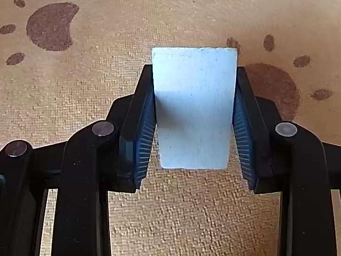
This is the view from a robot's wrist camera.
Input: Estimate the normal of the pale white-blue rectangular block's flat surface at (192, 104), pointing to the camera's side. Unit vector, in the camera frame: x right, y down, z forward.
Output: [-0.06, 0.62, -0.78]
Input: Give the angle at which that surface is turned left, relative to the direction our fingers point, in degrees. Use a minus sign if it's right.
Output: 0
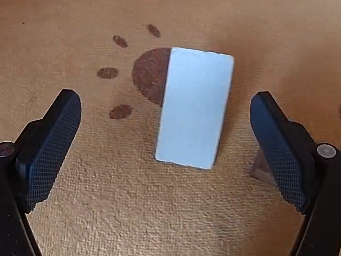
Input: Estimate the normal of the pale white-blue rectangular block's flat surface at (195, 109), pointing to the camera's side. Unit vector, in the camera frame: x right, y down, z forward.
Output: [-0.14, 0.34, -0.93]
